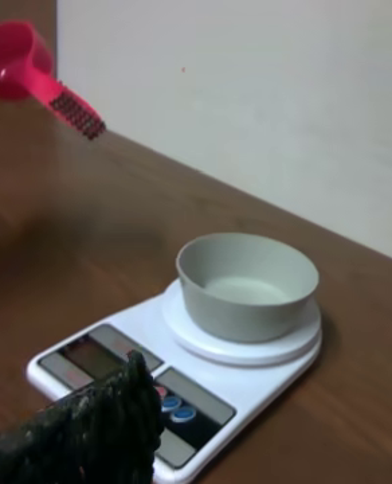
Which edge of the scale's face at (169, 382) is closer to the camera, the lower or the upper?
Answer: The lower edge
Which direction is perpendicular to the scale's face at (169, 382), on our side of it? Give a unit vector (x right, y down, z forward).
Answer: [0.01, -0.85, -0.52]
